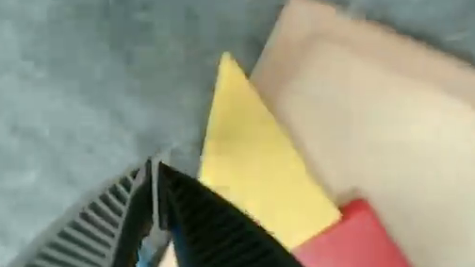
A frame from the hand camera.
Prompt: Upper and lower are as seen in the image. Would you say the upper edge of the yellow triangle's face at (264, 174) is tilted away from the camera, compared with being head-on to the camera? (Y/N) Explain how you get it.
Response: Normal (right, down, forward): x=-0.02, y=0.29, z=-0.96
Result: N

